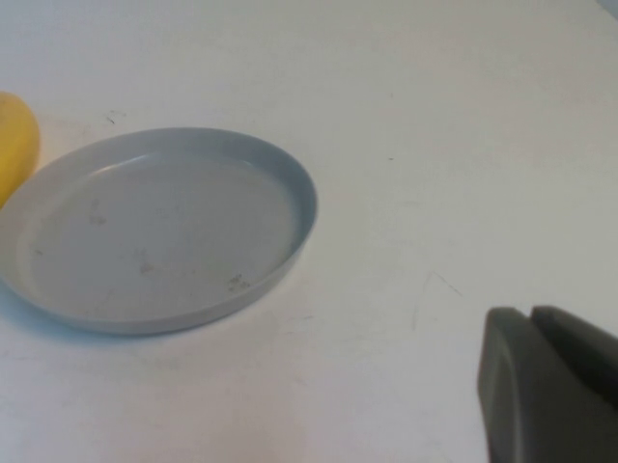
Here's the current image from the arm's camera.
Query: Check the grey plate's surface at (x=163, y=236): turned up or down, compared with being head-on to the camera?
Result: Up
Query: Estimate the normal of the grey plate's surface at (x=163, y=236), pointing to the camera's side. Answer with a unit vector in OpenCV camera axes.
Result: x=-0.02, y=-0.73, z=-0.68
